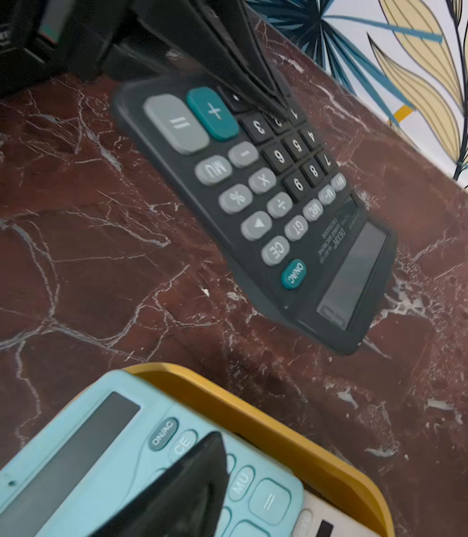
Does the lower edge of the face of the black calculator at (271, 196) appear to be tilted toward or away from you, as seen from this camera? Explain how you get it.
Normal (right, down, forward): (0.50, -0.28, -0.82)
Result: toward me

